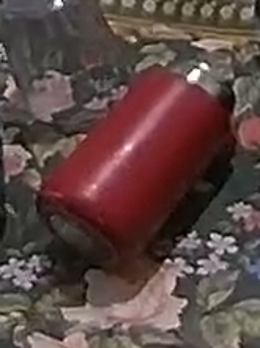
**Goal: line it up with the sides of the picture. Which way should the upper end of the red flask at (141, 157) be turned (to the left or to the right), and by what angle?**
turn it 38° left

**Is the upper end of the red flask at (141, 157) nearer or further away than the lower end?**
further away

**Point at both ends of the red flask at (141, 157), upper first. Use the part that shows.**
(214, 63) and (67, 248)

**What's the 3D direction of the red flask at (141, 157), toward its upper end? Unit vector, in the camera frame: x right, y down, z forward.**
[0.54, -0.72, 0.45]

